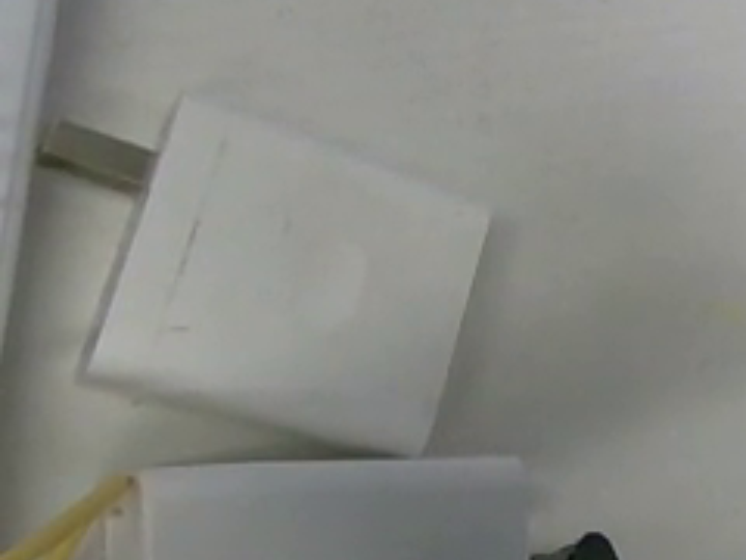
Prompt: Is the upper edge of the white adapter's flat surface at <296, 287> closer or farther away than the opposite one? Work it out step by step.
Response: Normal (right, down, forward): [0.26, -0.15, -0.95]
Result: Farther away.

